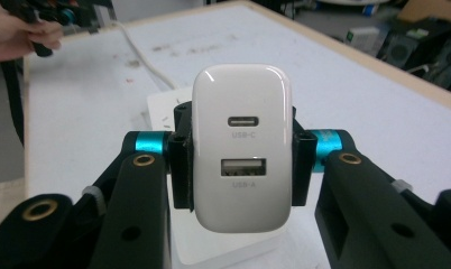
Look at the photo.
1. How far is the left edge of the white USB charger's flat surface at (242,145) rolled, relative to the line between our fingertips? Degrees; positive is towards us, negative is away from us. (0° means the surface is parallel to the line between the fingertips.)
-3
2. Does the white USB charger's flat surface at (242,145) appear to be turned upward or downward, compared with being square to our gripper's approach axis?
Upward.
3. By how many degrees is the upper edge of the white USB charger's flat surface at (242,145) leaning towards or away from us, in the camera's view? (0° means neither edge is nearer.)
3 degrees towards us.
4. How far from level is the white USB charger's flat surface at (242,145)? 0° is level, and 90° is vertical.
45 degrees.
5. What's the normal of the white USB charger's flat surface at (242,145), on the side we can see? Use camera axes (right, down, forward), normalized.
(0.00, 0.01, -1.00)
